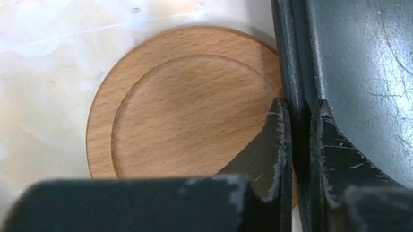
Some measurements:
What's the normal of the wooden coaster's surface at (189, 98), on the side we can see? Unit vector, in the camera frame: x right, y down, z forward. [-0.14, 0.23, -0.96]
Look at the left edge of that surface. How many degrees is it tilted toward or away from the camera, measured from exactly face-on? away by 11°
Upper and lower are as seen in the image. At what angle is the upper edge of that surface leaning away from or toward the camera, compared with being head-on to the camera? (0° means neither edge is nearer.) toward by 11°
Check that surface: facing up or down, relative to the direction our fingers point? up
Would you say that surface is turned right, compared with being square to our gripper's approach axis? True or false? true
